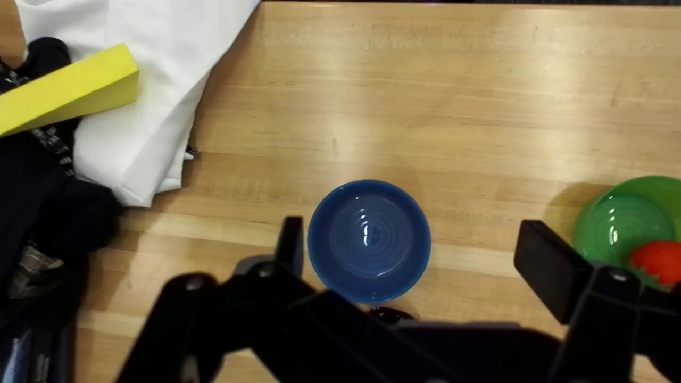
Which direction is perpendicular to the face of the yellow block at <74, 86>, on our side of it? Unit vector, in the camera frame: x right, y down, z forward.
x=0.05, y=-0.01, z=-1.00

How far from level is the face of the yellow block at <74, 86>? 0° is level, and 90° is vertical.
12°

